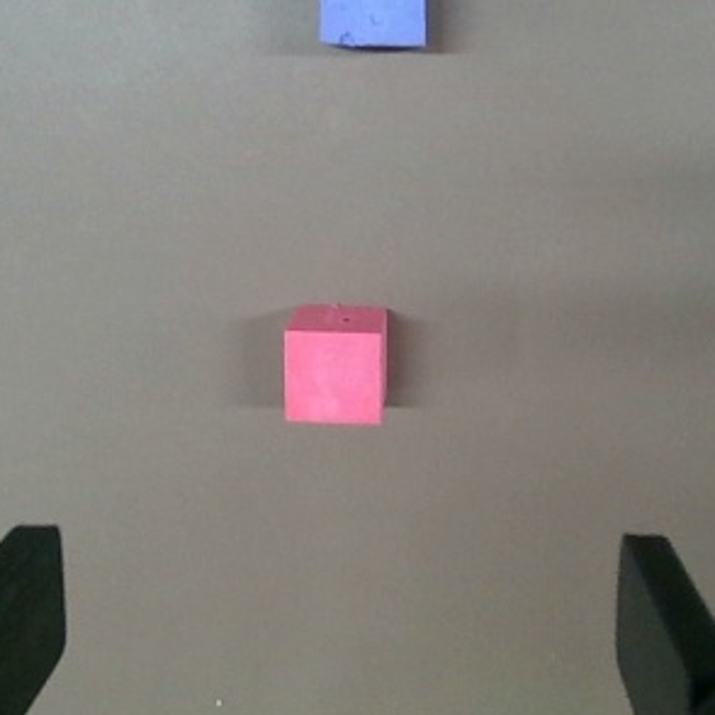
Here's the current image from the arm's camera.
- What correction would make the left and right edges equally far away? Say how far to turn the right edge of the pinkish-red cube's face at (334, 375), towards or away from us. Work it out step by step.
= Normal (right, down, forward): (-0.11, 0.32, -0.94)
Result: turn it 8° away from us
